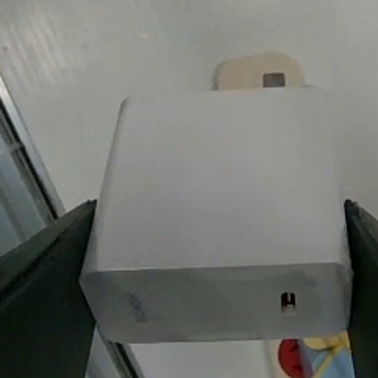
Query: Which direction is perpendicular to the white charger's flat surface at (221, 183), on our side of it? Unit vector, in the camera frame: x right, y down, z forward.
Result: (-0.13, -0.66, -0.74)
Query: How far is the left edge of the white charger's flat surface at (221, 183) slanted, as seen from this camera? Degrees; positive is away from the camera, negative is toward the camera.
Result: 7
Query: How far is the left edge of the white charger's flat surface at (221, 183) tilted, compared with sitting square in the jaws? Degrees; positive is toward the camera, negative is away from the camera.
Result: -3
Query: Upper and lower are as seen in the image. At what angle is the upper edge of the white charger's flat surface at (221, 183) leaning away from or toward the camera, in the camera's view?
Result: away by 42 degrees
